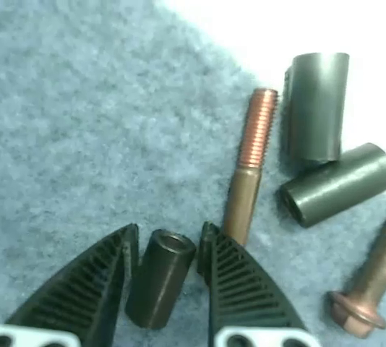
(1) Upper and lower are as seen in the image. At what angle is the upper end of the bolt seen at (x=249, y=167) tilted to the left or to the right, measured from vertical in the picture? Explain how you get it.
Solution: Ends: upper (x=265, y=88); lower (x=233, y=242)
Result: To the right by 12 degrees
